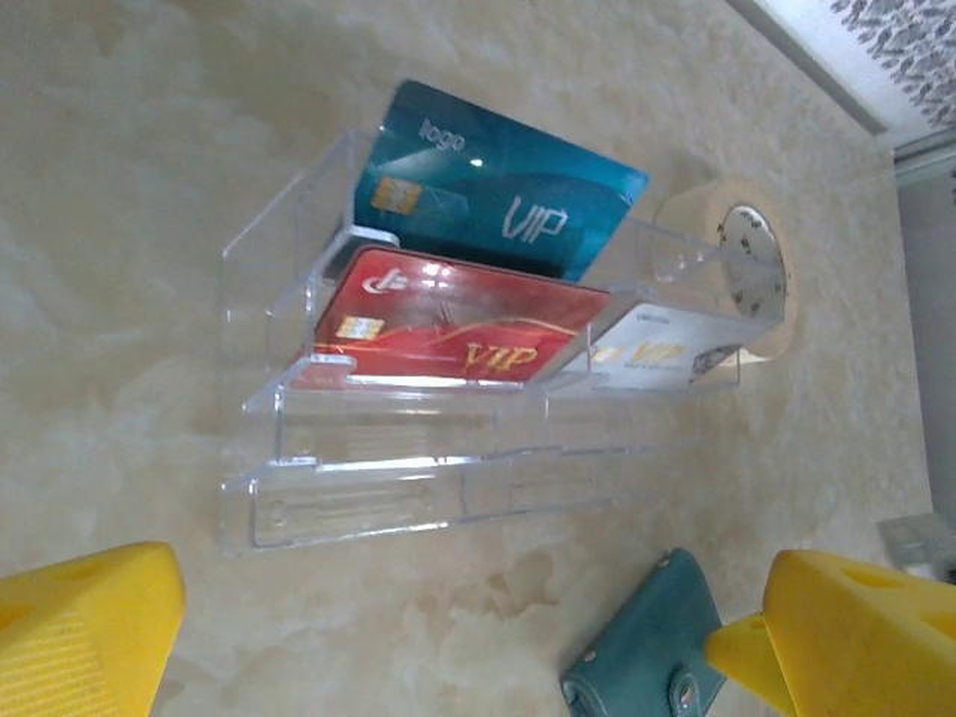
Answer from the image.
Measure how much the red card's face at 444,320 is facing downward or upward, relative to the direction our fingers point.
Downward by 30 degrees.

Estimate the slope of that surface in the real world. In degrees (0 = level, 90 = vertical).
59 degrees.

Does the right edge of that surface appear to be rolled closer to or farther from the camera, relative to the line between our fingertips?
Farther from the camera.

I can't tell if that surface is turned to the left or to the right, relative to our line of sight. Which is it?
To the right.

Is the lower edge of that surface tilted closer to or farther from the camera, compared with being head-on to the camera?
Farther from the camera.

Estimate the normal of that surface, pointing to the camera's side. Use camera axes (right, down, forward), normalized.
(0.34, 0.78, -0.52)

